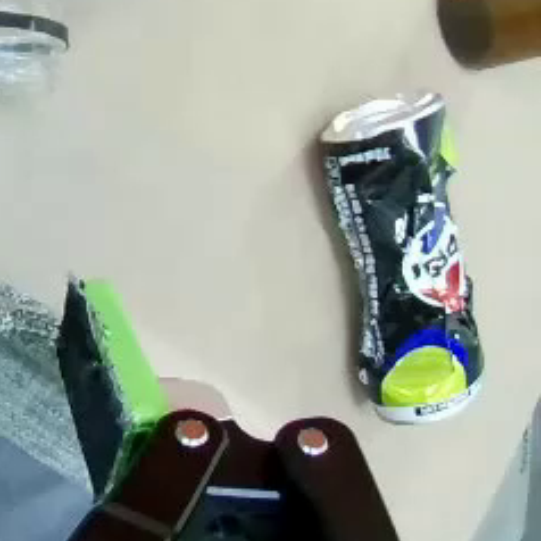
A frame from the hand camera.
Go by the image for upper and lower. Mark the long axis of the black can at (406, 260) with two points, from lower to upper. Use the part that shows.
(433, 421) and (365, 101)
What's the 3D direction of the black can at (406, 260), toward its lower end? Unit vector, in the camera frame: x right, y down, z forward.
[0.27, 0.92, 0.29]
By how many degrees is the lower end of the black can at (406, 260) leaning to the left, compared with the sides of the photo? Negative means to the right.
-12
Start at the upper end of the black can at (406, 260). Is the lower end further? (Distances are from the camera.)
yes
